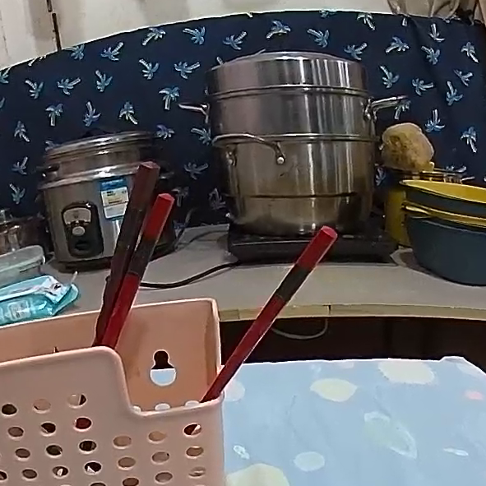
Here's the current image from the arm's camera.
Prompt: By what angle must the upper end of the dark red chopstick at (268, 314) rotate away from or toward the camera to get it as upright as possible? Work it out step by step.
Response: Ends: upper (333, 228); lower (205, 402)
Axis, lower to upper (right, down, forward): (0.46, -0.77, -0.45)
Up: (-0.06, -0.98, -0.20)
Result: turn it away from the camera by 19 degrees

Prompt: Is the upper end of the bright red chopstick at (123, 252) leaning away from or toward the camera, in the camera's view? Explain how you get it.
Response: Ends: upper (153, 161); lower (97, 344)
Axis, lower to upper (right, down, forward): (0.38, -0.88, -0.28)
Result: toward

